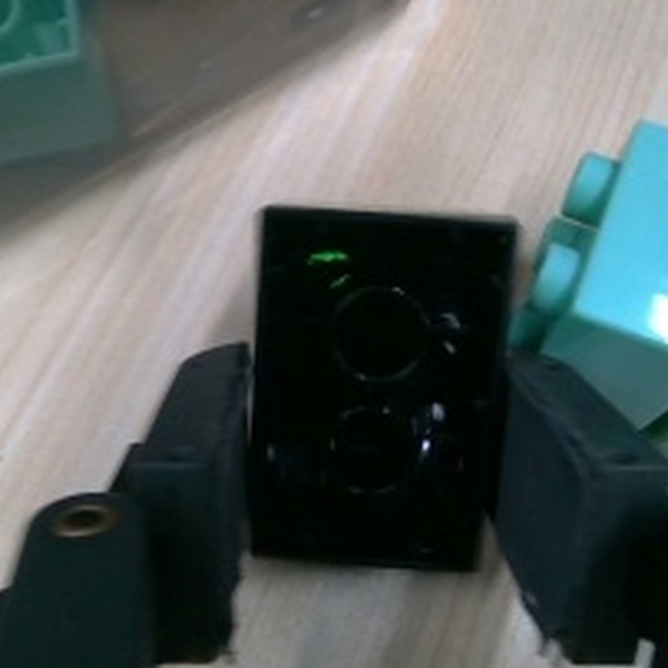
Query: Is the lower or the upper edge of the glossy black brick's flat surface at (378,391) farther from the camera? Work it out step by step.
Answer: Normal (right, down, forward): [-0.01, 0.08, -1.00]
Result: the lower edge
